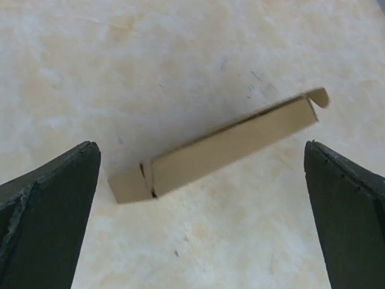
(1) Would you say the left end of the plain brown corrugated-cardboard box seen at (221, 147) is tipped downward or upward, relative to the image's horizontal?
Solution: downward
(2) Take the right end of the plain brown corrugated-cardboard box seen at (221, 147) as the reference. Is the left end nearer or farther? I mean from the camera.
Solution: nearer
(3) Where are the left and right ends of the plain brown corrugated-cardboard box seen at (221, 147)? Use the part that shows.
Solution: (114, 196) and (329, 97)
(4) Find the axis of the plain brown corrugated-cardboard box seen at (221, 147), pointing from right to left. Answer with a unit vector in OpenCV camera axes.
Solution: [-0.83, 0.36, -0.42]
